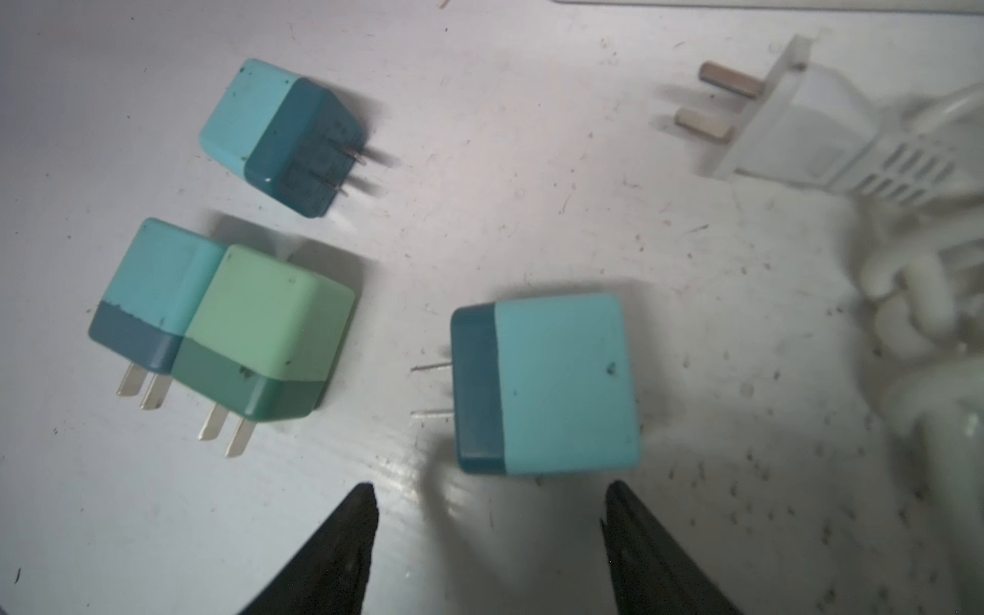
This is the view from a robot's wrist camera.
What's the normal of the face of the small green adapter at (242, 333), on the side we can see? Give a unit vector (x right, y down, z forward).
(-0.19, -0.19, -0.96)
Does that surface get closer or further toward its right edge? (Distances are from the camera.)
closer
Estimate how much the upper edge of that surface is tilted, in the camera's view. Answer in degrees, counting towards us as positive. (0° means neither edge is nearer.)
-12
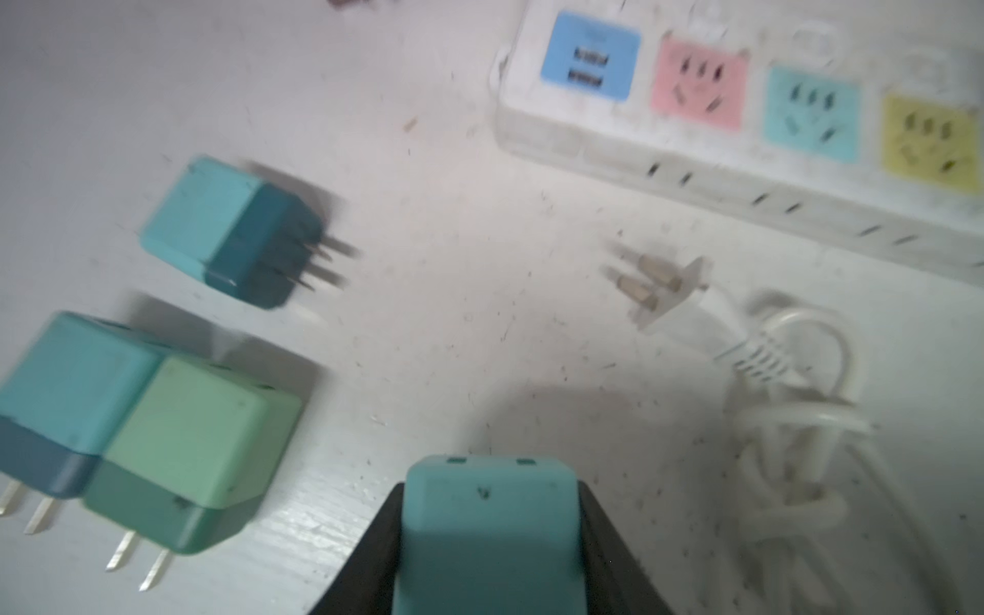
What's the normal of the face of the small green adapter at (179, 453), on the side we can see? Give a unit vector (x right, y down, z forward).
(0.03, -0.25, -0.97)
